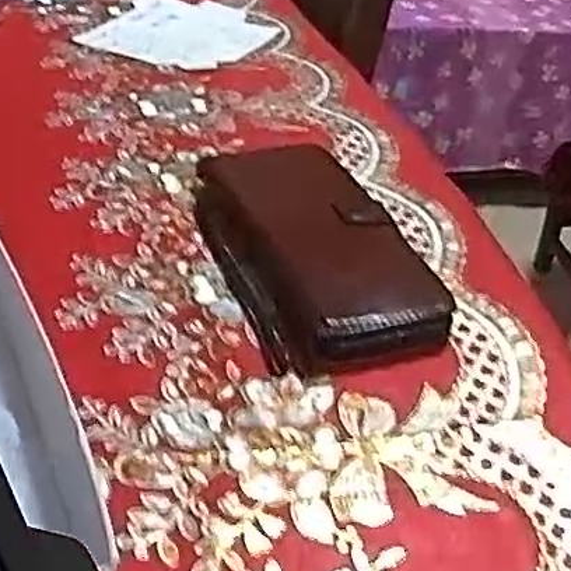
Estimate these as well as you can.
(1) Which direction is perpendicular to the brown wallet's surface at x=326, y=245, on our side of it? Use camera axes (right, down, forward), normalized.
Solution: x=0.13, y=-0.81, z=-0.58
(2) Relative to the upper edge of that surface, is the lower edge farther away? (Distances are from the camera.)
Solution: No
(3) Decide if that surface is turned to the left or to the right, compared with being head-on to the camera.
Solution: To the right
